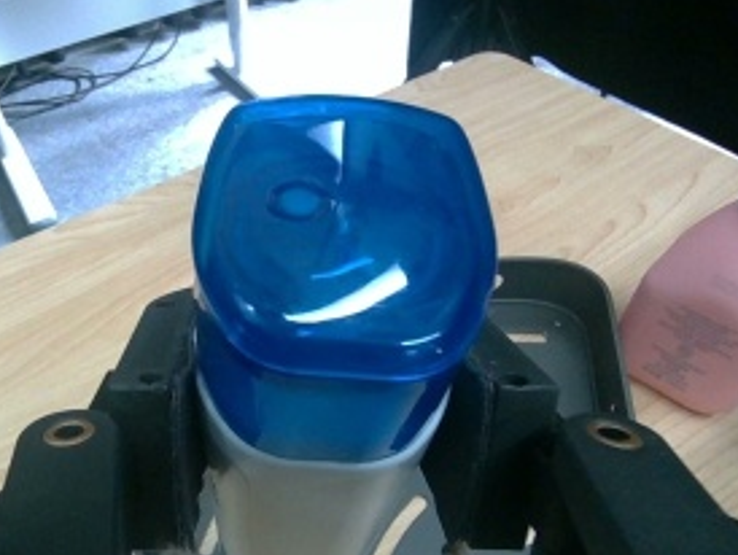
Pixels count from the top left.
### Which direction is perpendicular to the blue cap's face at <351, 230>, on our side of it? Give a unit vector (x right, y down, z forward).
(0.16, -0.43, -0.89)

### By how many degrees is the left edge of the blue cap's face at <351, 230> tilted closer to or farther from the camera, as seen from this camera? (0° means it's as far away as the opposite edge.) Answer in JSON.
{"direction": "closer", "degrees": 8}

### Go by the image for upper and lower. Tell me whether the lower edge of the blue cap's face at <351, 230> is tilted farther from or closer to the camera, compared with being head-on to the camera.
closer

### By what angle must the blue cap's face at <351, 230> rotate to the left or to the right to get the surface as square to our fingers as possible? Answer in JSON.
{"turn": "right", "degrees": 1}

